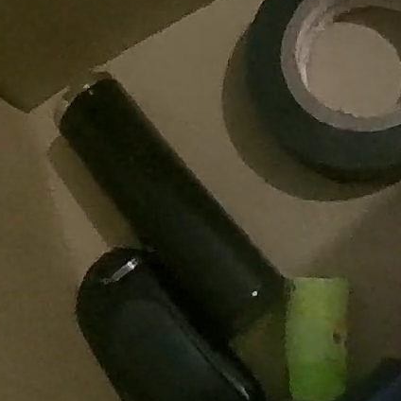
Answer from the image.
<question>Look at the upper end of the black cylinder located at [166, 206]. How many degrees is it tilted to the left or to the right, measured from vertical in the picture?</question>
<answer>left by 38°</answer>
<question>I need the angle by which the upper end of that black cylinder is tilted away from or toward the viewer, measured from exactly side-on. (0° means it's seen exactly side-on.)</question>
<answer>away by 21°</answer>
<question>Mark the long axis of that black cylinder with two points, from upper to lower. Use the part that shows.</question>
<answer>[81, 90] and [258, 317]</answer>
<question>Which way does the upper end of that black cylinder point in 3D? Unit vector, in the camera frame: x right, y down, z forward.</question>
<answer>(-0.62, -0.72, 0.31)</answer>
